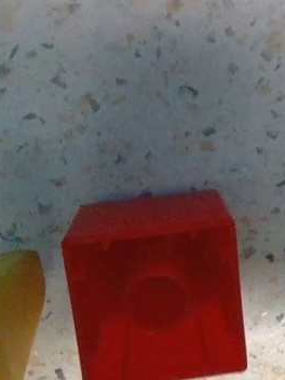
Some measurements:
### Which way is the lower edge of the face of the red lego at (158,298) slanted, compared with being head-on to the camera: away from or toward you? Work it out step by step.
Normal (right, down, forward): x=-0.03, y=0.26, z=-0.96
Result: Away.

